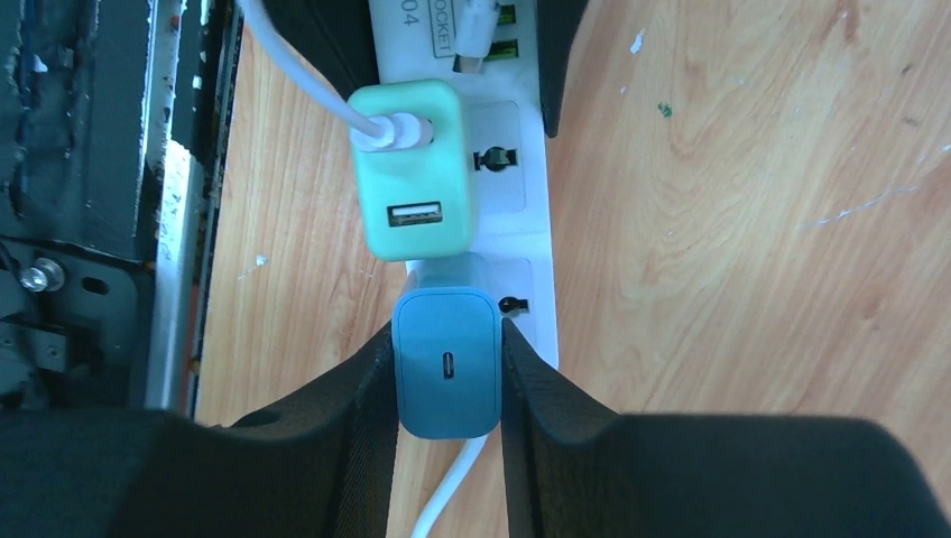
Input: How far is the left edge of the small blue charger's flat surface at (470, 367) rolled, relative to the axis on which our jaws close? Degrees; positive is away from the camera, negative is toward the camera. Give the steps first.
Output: Normal (right, down, forward): (0.01, 0.20, -0.98)
Line between the fingertips: (1.00, 0.00, 0.01)
Result: 0
